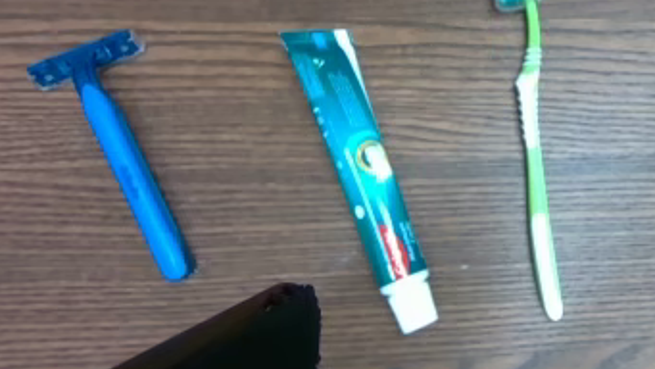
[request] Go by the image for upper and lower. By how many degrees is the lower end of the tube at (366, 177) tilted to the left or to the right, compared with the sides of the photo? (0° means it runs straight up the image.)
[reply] 20 degrees right
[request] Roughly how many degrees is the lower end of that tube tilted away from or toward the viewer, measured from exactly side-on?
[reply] 12 degrees toward
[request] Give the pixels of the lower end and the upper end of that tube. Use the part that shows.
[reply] (421, 328) and (313, 24)
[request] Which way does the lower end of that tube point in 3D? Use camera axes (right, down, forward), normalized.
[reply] (0.31, 0.93, -0.21)
